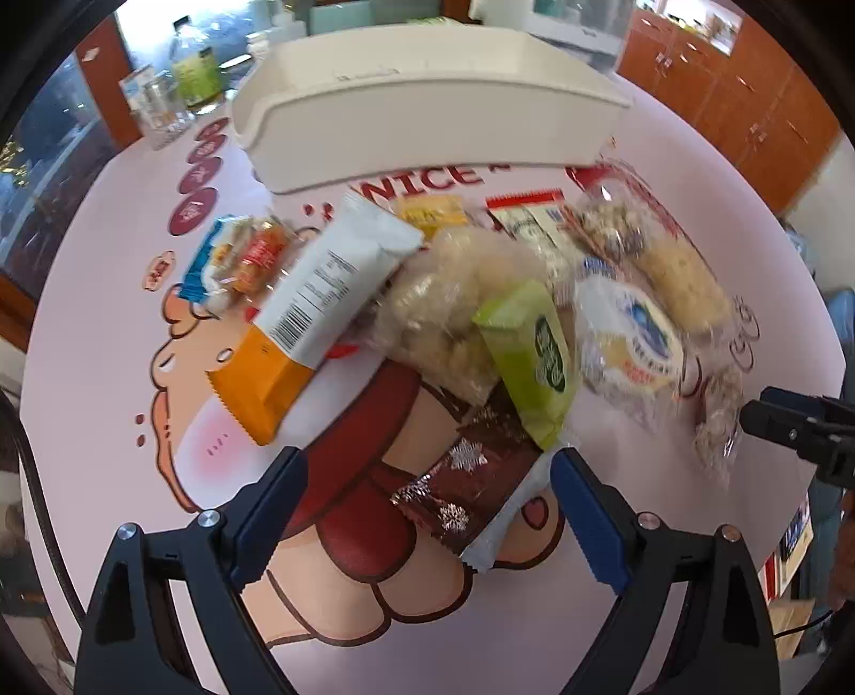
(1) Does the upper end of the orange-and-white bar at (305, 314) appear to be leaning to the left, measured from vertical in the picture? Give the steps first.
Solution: Ends: upper (389, 207); lower (234, 429)
Result: no
